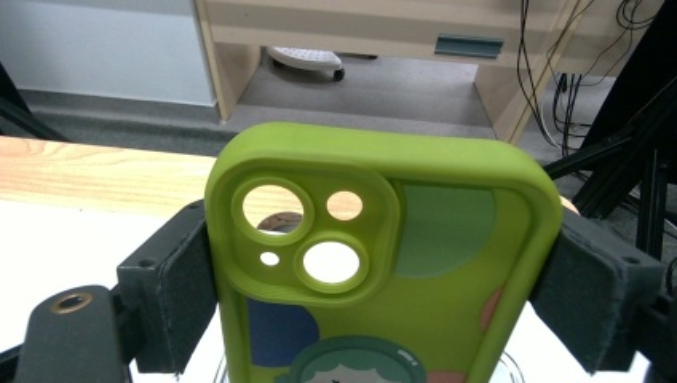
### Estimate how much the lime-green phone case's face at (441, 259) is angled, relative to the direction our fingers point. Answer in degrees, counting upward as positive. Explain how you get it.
Normal (right, down, forward): x=-0.01, y=0.45, z=-0.89
Fingers: x=-0.01, y=-0.31, z=0.95
Result: -9

